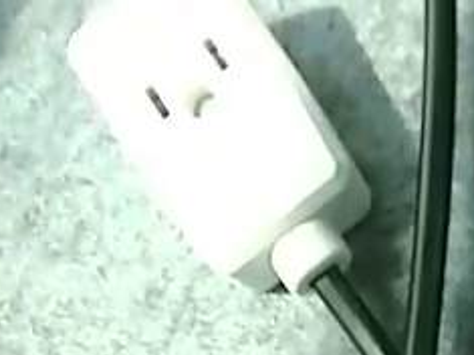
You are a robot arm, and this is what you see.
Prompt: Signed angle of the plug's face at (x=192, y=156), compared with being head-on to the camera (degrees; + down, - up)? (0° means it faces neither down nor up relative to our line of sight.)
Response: -15

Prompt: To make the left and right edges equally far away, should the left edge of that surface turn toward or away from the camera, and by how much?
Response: turn it toward the camera by 22°

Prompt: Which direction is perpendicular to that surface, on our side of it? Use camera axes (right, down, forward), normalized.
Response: [-0.31, -0.23, -0.92]

